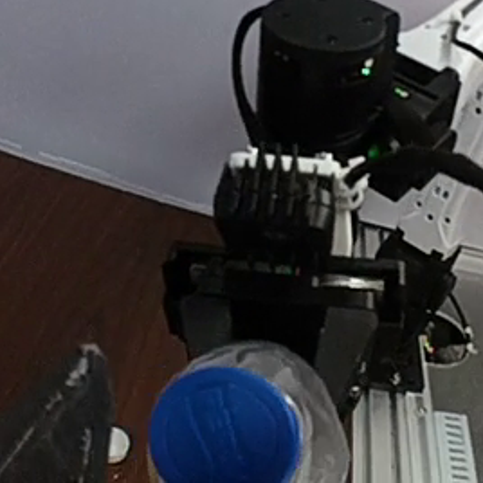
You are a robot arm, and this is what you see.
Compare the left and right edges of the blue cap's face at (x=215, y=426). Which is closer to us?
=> Right.
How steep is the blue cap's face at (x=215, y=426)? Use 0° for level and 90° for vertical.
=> 44 degrees.
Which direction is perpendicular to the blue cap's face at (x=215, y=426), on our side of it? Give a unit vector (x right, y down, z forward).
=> (-0.25, -0.28, -0.93)
